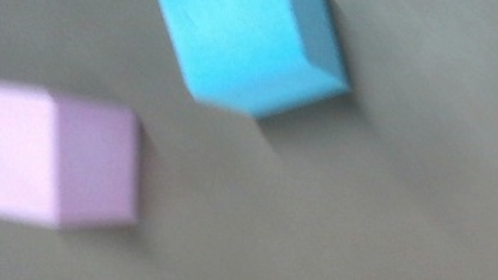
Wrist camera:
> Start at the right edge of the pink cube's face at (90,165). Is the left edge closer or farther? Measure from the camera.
closer
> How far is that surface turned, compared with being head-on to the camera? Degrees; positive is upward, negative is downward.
-7
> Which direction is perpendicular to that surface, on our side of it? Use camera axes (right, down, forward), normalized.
(0.88, 0.09, -0.47)
